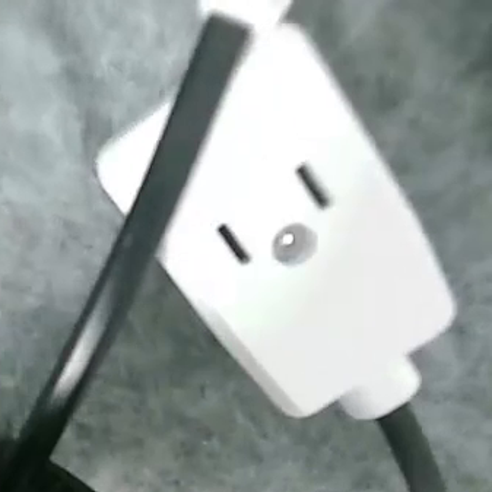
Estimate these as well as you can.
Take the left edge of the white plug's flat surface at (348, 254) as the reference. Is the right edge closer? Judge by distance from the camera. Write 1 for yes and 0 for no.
0
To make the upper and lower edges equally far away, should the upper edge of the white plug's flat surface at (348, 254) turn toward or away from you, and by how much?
turn it 15 degrees away from me
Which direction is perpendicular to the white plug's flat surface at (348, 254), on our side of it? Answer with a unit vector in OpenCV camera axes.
[0.26, 0.22, -0.94]
